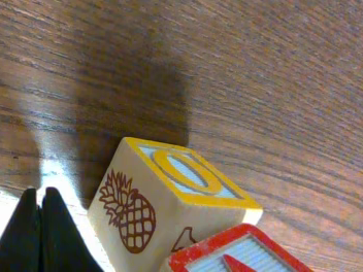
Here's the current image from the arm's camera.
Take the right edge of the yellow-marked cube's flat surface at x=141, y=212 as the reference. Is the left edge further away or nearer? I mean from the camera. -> Further away
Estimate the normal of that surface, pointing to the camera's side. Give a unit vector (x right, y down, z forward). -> x=-0.64, y=-0.15, z=-0.75
